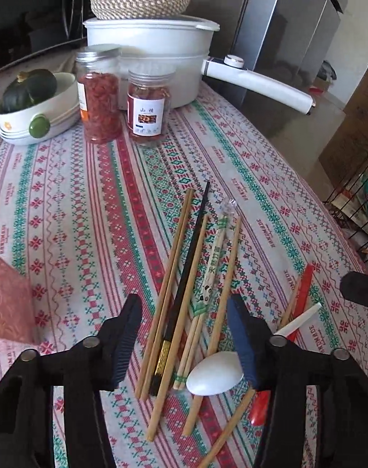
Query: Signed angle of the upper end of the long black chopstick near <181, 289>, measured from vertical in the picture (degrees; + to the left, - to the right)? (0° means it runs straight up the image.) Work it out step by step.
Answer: Ends: upper <209, 181>; lower <152, 395>
Result: -15
